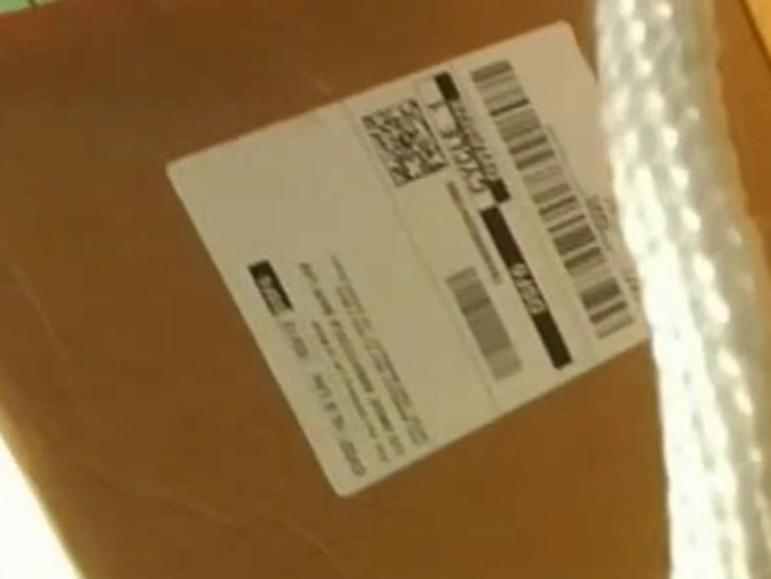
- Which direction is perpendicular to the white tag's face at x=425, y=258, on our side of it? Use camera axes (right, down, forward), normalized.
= [0.46, -0.35, -0.82]
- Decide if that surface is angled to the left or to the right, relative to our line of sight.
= Right
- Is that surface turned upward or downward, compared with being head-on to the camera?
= Up
